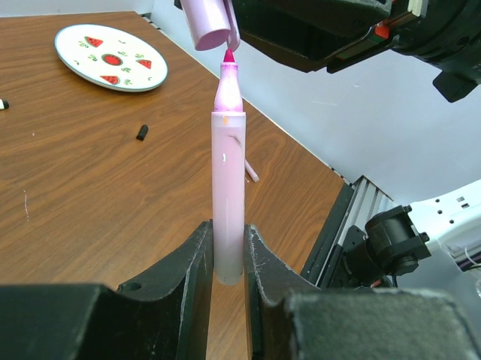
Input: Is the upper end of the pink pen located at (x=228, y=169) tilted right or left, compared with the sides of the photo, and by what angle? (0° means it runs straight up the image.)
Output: 0 deg
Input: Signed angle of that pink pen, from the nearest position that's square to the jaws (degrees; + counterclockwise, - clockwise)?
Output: -1
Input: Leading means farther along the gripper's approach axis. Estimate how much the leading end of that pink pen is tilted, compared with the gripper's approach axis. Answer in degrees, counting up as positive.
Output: 53
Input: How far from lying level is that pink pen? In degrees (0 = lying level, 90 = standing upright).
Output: 46 deg
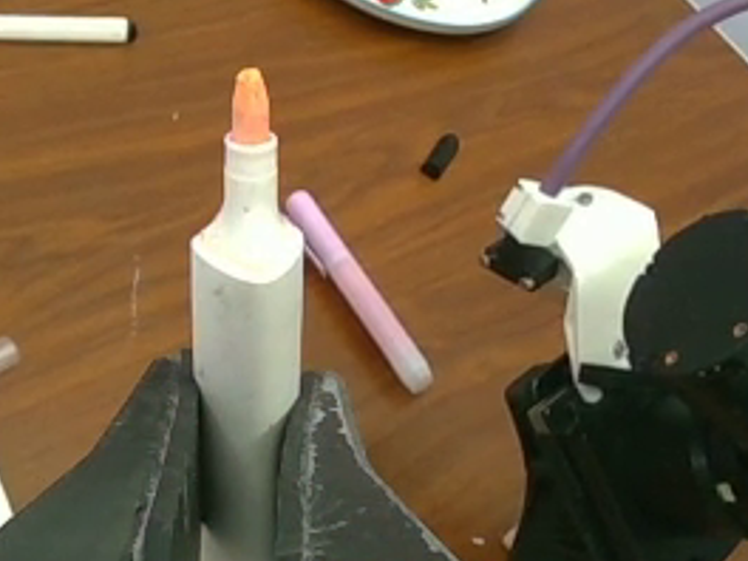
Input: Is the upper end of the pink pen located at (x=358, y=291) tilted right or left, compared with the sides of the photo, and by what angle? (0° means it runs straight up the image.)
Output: 35 deg left
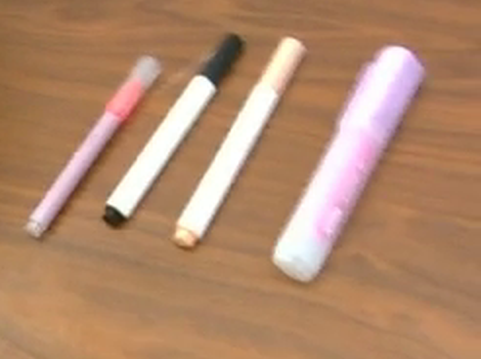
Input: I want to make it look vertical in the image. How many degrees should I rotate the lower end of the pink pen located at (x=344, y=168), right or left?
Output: turn it 27 deg right
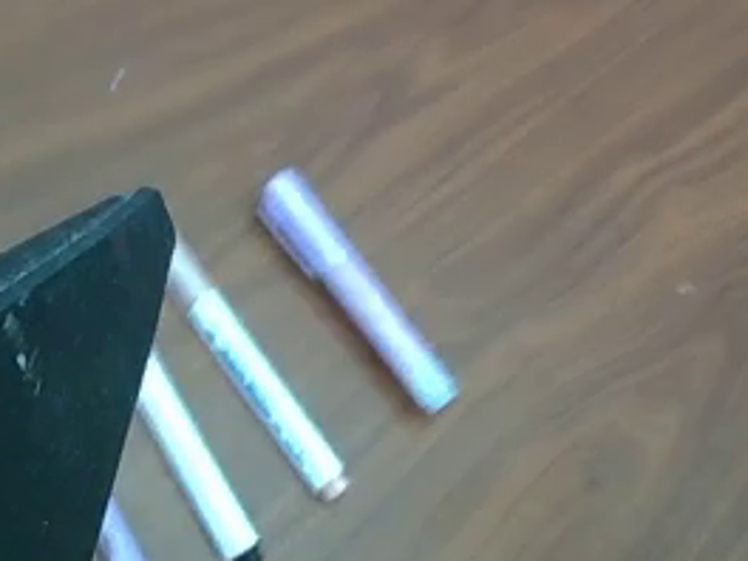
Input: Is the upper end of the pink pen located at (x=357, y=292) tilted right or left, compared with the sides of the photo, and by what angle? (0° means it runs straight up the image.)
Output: 39 deg left
